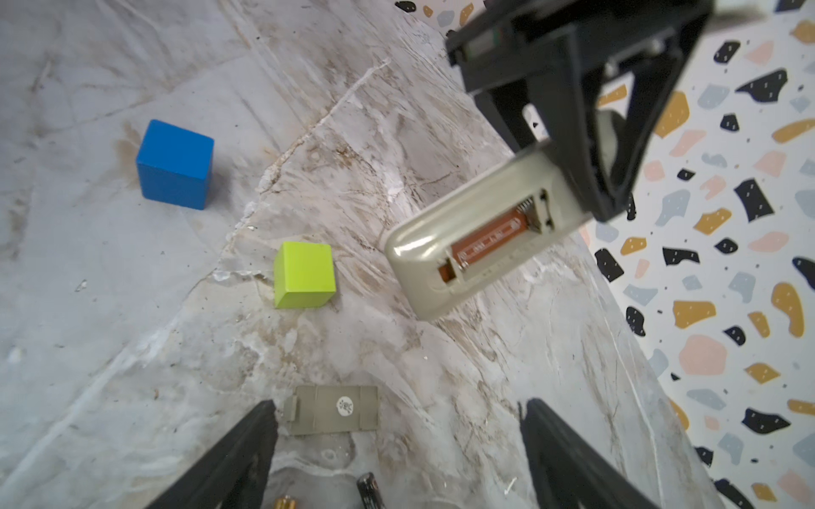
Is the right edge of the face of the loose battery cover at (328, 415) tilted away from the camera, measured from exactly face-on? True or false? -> true
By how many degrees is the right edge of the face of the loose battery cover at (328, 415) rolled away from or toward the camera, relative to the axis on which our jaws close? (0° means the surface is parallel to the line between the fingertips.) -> 33 degrees away from the camera
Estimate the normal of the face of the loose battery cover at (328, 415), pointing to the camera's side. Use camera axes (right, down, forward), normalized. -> [0.57, -0.41, -0.71]
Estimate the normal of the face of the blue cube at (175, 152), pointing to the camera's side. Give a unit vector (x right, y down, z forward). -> [0.54, -0.40, -0.74]
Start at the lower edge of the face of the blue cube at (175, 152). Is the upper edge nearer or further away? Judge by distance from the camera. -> further away
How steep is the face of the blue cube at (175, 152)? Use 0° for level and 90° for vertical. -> 3 degrees
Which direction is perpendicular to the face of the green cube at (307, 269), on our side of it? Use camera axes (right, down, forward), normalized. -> [0.56, -0.42, -0.71]
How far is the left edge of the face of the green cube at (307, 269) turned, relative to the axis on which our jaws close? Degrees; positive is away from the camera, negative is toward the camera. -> -33
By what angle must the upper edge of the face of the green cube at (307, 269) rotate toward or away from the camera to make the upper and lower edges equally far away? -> turn it 24 degrees toward the camera
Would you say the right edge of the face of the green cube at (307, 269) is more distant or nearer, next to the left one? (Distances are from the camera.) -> more distant
